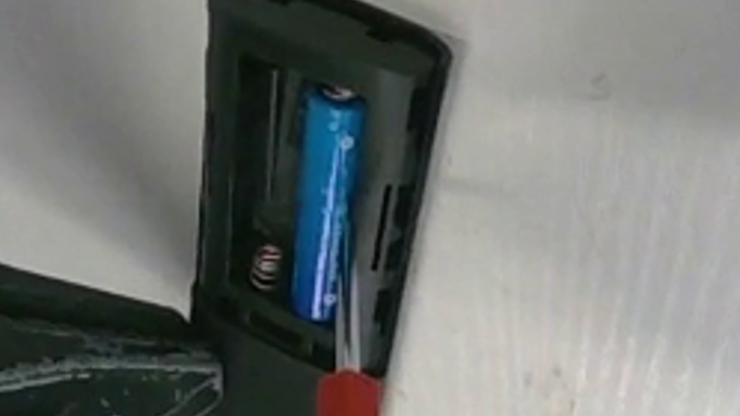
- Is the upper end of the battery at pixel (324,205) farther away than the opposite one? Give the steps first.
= Ends: upper (335,86); lower (313,322)
Axis, lower to upper (right, down, forward): [0.10, -0.81, -0.58]
Result: No.
